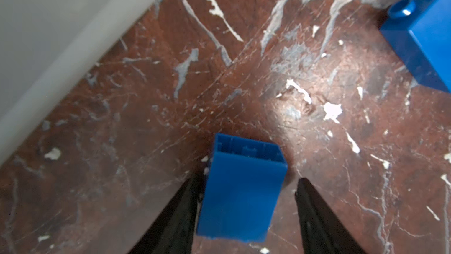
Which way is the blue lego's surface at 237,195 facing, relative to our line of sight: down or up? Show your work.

Normal (right, down, forward): x=0.01, y=0.40, z=-0.91
Result: Down.

